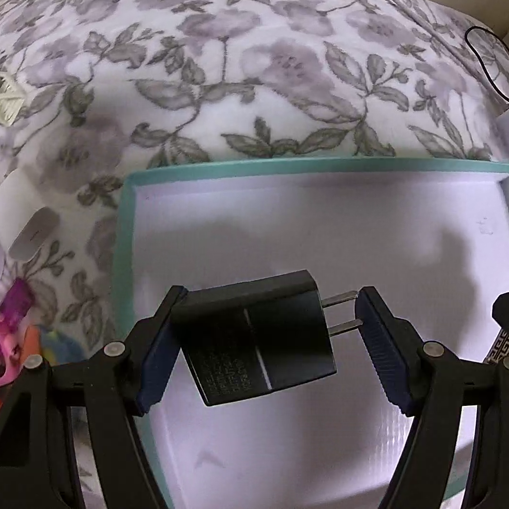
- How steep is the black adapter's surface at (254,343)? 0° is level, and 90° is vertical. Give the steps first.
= Normal (right, down, forward): [0.02, 0.03, -1.00]
Up: [0.07, -0.16, -0.99]
Result: 11°.
